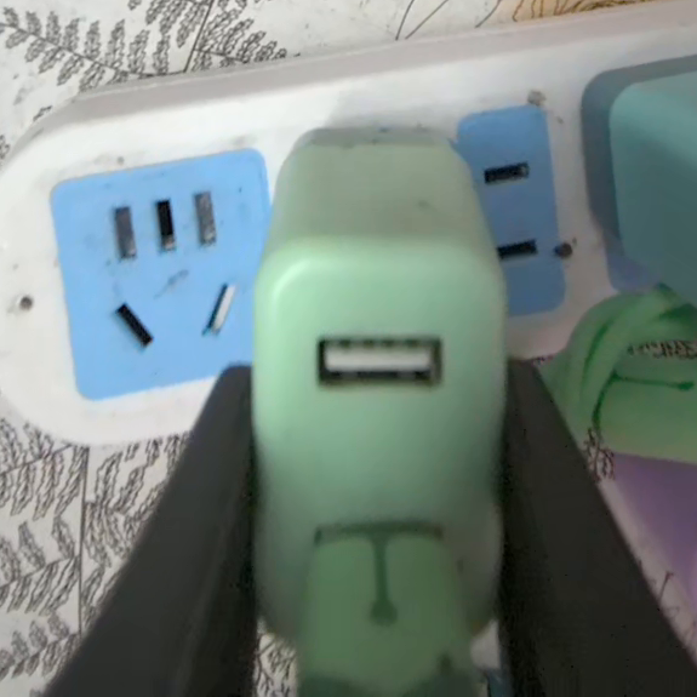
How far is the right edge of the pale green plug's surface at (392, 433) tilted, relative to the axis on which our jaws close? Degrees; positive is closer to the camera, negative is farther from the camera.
-4
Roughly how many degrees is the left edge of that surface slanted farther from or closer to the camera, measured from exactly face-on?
Closer to the camera by 6°
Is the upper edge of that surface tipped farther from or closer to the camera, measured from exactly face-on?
Closer to the camera
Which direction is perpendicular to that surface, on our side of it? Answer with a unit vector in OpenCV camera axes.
(0.04, 0.32, -0.95)
